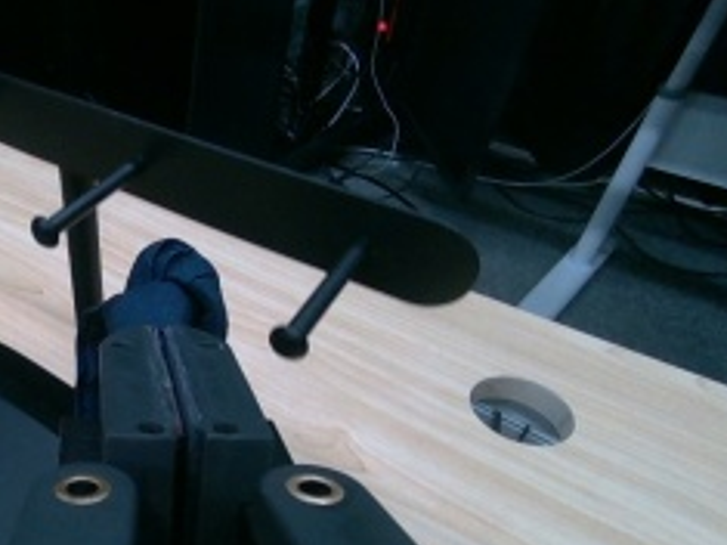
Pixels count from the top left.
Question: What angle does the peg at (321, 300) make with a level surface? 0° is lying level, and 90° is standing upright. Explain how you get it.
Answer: Ends: lower (280, 355); upper (363, 242)
Axis, upper to lower (right, down, forward): (-0.34, 0.52, -0.78)
Up: (0.17, -0.81, -0.56)
Result: 2°

